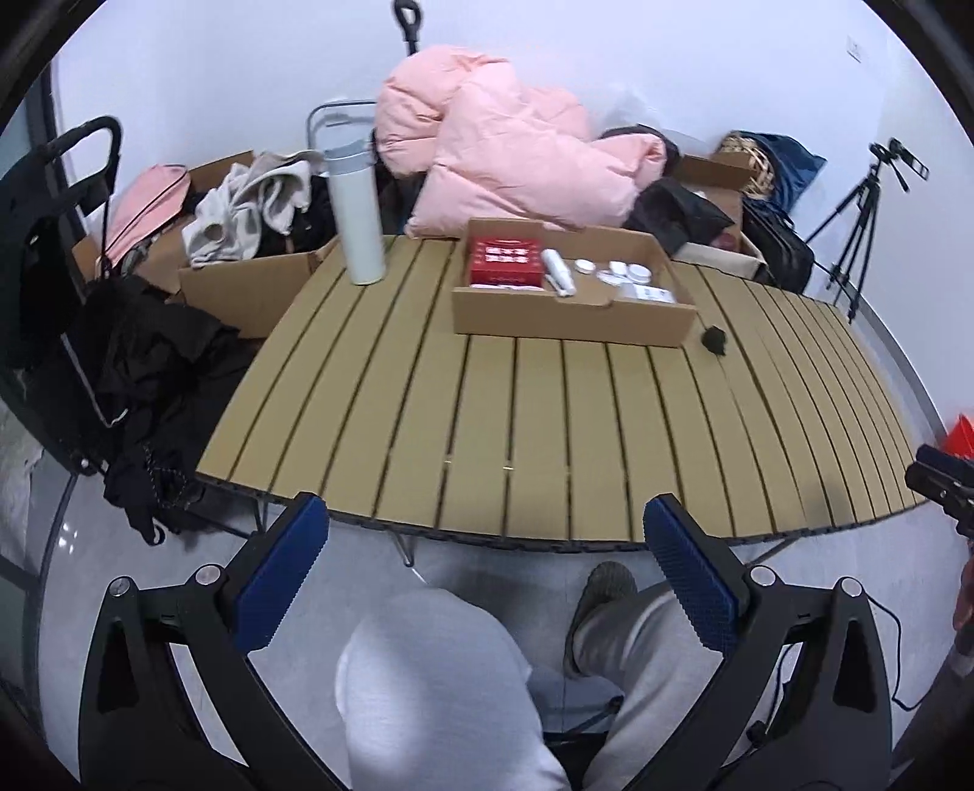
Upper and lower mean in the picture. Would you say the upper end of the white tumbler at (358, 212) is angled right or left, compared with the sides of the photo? Left
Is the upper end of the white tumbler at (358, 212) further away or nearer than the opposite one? Nearer
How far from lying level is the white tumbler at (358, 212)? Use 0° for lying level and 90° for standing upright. 90°
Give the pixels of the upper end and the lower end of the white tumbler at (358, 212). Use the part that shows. (347, 142) and (371, 283)
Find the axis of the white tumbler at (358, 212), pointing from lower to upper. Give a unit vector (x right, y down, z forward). [0.02, -0.63, -0.78]
